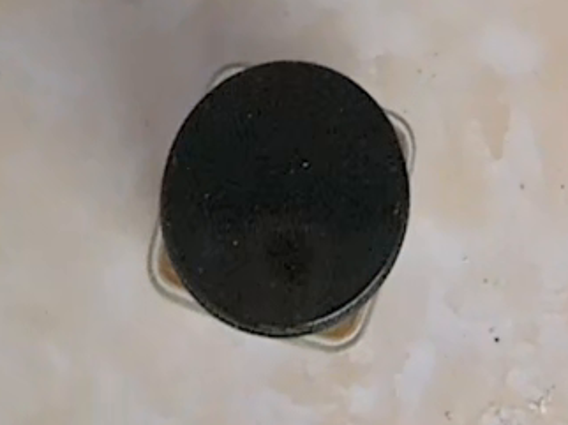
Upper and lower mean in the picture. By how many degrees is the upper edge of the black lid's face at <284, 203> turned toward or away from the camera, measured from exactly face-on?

2° away

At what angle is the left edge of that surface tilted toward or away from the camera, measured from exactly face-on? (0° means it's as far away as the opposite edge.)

2° toward

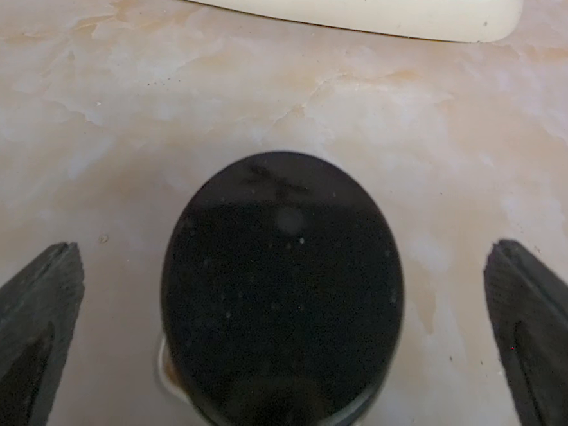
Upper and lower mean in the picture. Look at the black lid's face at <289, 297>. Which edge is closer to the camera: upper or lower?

lower

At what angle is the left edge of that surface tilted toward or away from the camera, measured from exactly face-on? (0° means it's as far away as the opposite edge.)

4° toward

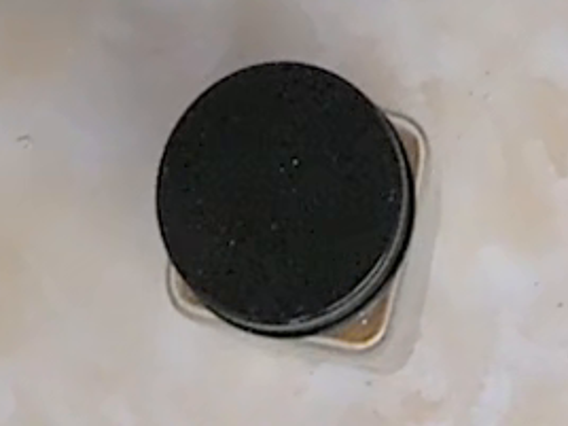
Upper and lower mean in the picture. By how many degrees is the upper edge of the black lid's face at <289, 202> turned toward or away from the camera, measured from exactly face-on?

7° away

